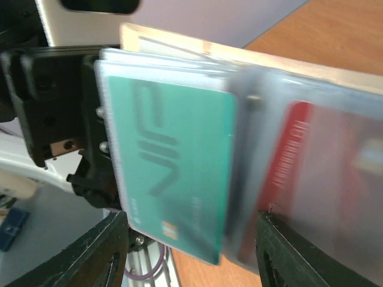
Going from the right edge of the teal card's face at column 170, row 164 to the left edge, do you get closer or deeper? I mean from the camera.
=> deeper
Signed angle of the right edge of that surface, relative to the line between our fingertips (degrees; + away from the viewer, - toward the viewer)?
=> -28
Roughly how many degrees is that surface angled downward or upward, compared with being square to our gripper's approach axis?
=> 1 degree downward
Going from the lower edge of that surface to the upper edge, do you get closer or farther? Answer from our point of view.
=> closer
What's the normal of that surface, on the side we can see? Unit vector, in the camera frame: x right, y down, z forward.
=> (-0.48, 0.40, -0.78)
